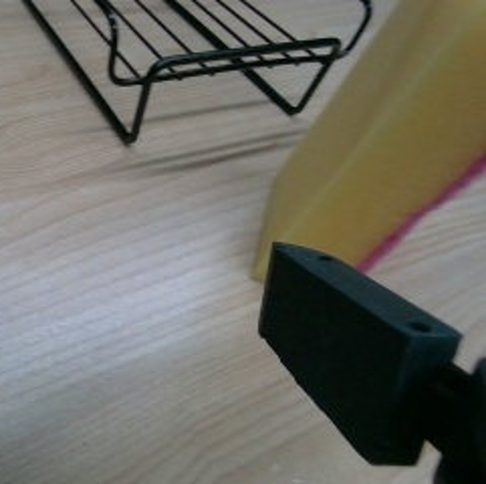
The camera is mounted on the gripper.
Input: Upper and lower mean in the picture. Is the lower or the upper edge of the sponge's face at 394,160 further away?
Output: the lower edge
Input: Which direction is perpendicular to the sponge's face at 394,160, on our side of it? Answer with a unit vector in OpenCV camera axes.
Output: (-0.18, 0.66, -0.73)
